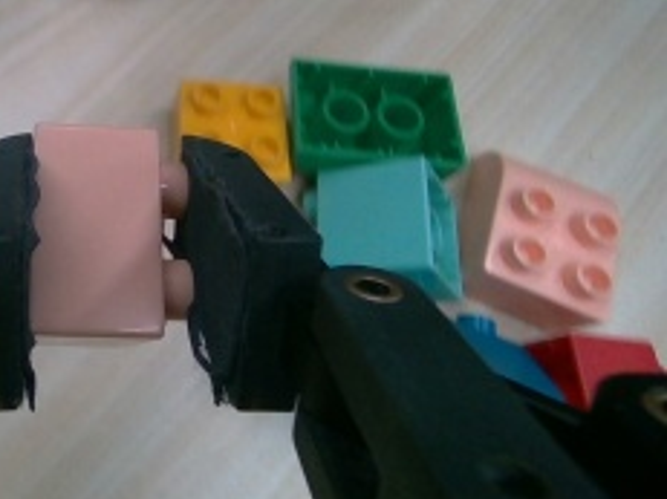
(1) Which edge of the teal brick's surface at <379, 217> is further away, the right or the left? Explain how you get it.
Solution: Normal (right, down, forward): (-0.33, -0.33, -0.89)
Result: Left
